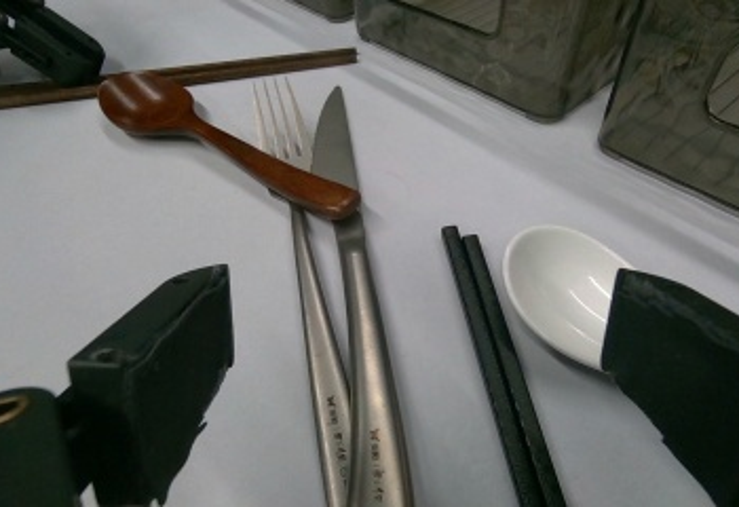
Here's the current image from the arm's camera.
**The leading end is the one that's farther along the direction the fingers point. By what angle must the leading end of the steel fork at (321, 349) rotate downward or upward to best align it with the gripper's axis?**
Turn it downward by 31 degrees

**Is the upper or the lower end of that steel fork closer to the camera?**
The lower end

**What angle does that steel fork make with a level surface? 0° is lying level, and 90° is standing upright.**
0 degrees

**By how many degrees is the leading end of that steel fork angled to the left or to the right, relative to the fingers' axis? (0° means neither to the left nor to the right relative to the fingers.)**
To the left by 15 degrees

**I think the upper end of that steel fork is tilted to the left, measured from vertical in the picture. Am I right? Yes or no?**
Yes

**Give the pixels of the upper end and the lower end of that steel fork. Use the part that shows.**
(296, 209) and (348, 505)

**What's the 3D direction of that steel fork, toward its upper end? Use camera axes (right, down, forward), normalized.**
(-0.22, -0.73, 0.64)

